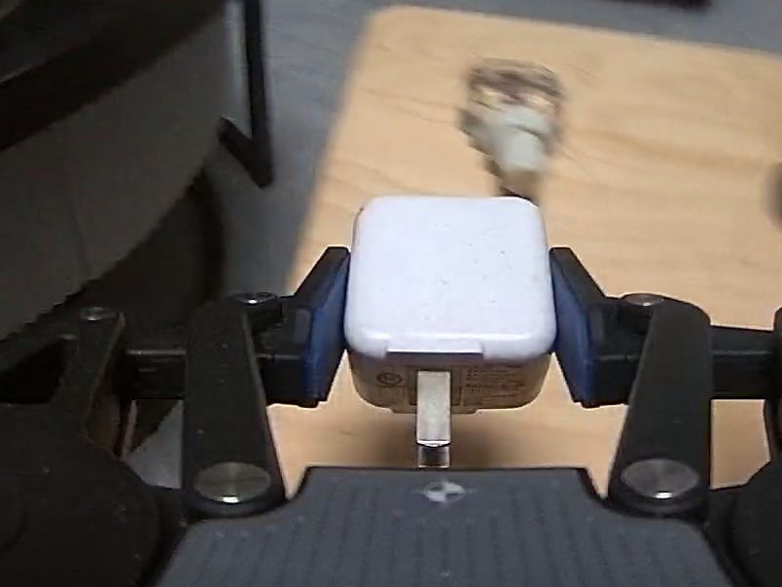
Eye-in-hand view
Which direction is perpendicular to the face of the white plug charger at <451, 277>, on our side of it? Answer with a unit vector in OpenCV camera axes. x=-0.08, y=-0.63, z=-0.78
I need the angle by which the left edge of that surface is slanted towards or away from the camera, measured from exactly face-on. Away by 2 degrees.
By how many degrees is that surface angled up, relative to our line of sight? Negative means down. 40
